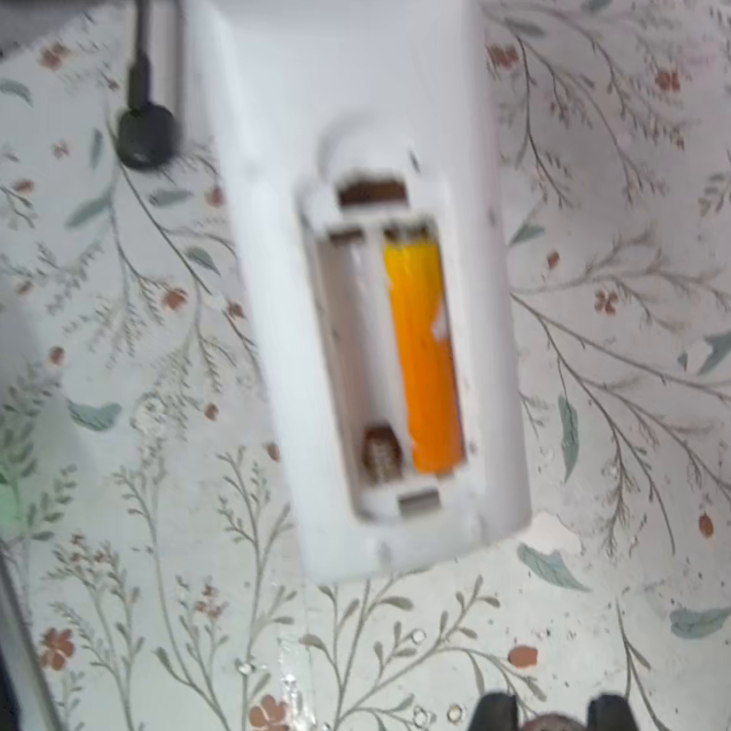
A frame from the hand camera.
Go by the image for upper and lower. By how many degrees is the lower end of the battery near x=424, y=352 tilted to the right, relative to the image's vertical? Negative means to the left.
7
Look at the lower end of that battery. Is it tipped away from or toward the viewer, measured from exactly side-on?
away
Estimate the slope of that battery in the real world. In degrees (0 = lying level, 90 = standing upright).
38 degrees
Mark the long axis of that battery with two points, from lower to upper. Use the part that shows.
x=440, y=475 and x=409, y=227
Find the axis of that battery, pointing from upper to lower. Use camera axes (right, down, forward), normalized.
[0.15, 0.96, 0.22]
